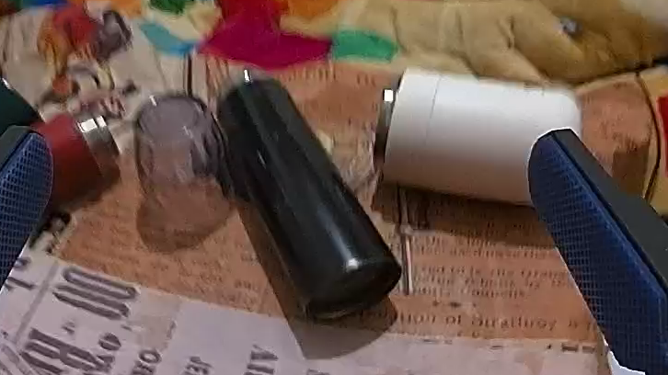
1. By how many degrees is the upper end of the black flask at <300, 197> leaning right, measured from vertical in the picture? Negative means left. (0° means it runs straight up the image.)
-29
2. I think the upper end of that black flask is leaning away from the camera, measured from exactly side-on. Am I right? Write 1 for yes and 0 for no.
1
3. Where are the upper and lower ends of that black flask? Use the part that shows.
<238, 81> and <365, 309>
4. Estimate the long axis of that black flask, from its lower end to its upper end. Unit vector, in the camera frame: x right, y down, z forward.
(-0.42, -0.69, 0.59)
